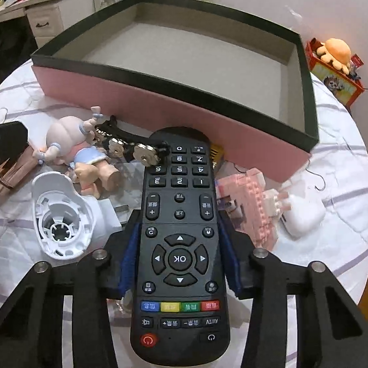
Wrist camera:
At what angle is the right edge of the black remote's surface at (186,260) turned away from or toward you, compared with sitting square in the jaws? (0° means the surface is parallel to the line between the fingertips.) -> 2 degrees away
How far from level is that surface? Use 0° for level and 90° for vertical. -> 12 degrees
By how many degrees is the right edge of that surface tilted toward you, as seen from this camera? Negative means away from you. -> -5
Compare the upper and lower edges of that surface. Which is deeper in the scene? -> upper
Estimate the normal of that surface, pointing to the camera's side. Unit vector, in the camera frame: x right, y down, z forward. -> x=0.07, y=-0.57, z=-0.82
